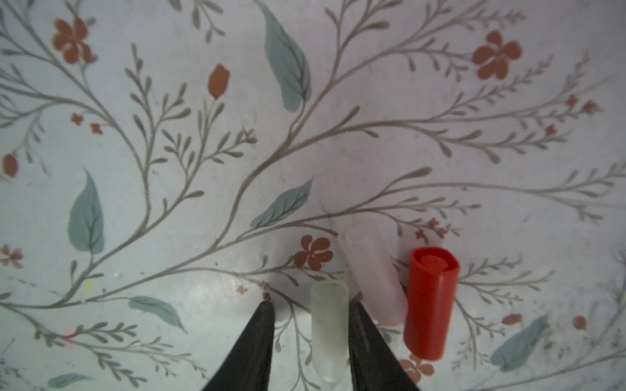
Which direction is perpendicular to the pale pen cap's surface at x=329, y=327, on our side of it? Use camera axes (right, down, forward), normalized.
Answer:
[-0.08, 0.22, -0.97]
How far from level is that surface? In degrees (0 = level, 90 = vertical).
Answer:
6 degrees
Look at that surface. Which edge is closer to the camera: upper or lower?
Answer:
upper
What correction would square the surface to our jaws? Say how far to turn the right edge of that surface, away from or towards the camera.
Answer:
turn it 6 degrees away from the camera
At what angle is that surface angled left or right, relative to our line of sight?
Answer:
1 degree left
